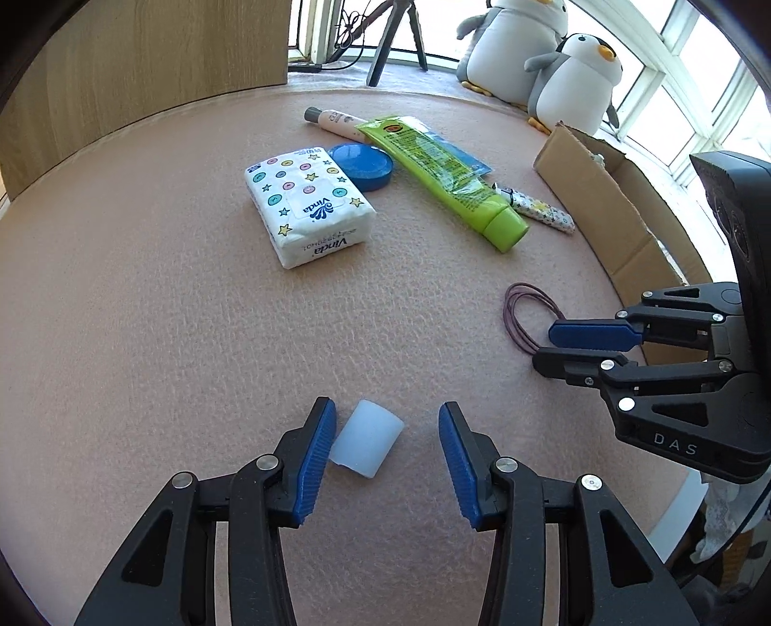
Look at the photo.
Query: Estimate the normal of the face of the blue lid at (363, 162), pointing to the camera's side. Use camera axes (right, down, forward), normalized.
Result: x=0.21, y=-0.43, z=-0.88
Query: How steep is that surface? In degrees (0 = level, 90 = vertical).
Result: 3 degrees
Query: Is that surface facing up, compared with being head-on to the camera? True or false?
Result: true
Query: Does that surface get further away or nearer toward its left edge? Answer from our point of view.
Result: nearer
